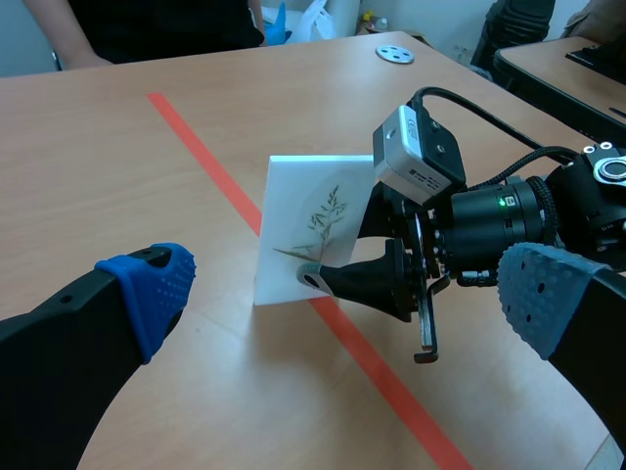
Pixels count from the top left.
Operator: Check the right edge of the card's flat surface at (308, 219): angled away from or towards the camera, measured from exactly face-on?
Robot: away
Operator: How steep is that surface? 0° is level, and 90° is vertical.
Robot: 87 degrees
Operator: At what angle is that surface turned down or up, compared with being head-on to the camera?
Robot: down by 43 degrees
